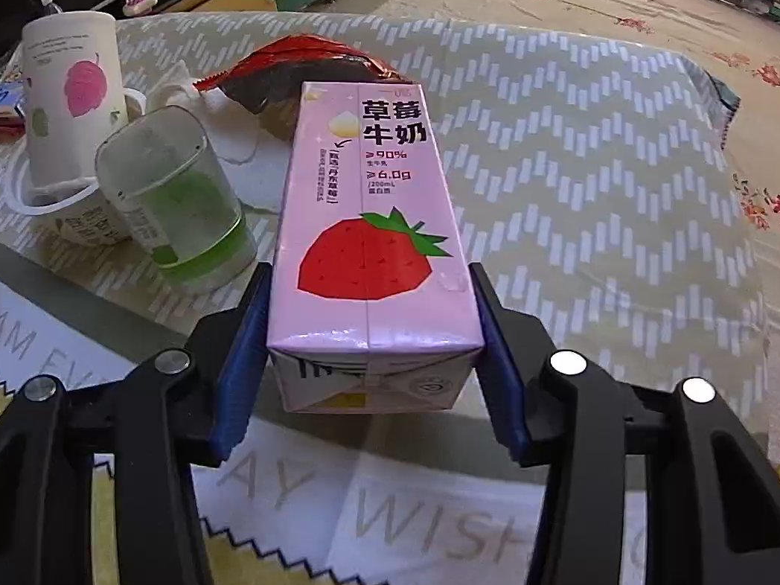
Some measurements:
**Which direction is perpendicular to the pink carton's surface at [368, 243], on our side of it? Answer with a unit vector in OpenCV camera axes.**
[0.06, -0.57, -0.82]

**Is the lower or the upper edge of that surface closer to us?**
lower

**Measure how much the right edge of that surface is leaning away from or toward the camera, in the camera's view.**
2 deg away

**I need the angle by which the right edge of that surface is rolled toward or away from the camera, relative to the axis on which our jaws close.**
1 deg away

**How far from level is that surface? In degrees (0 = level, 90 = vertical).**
11 deg

